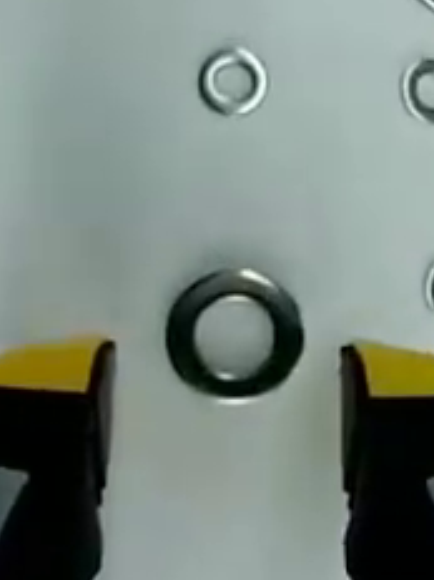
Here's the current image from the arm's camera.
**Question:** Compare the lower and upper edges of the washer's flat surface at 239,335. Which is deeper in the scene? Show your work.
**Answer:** Normal (right, down, forward): x=-0.03, y=0.09, z=-1.00
Result: Lower.

